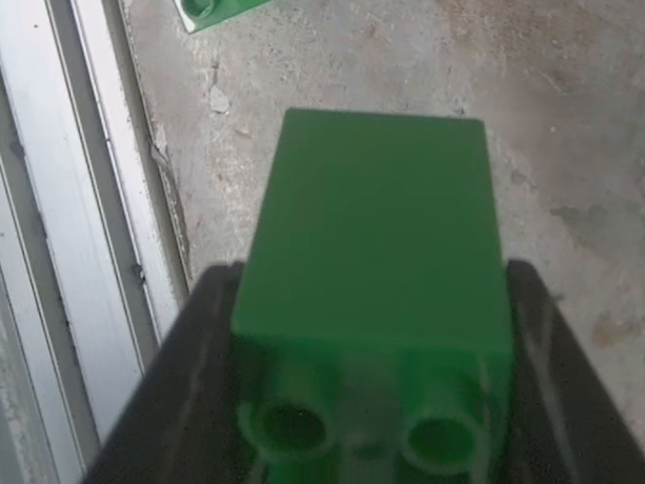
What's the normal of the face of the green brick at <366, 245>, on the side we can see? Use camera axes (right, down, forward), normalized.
(-0.03, -0.73, -0.68)

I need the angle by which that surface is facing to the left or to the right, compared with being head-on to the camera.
0°

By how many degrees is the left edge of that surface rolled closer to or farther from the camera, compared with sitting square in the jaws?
0°

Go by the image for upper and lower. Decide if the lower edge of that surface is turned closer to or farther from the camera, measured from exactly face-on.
closer

